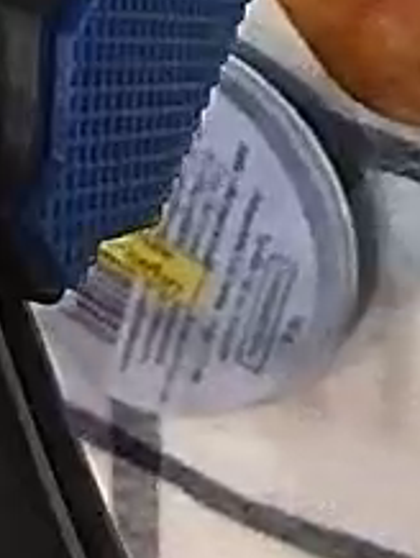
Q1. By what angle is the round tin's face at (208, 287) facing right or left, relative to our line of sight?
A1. 31 degrees left

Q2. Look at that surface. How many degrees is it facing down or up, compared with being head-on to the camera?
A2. 21 degrees down

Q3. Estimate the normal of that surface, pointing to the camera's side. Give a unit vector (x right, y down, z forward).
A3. [-0.50, 0.30, -0.81]

